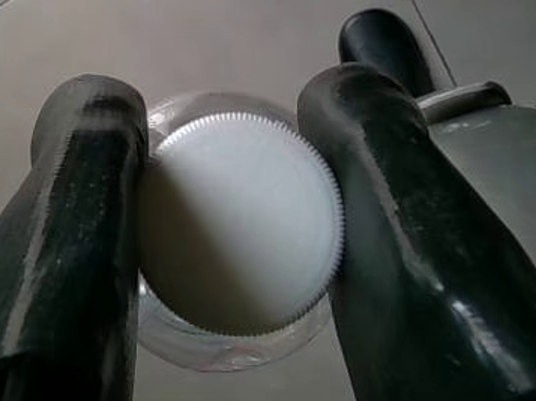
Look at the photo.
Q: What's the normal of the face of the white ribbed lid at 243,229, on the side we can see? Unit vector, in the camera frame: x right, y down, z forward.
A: [-0.03, -0.02, -1.00]
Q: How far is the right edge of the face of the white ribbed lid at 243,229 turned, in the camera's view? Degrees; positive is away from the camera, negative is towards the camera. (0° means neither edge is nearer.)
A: -4
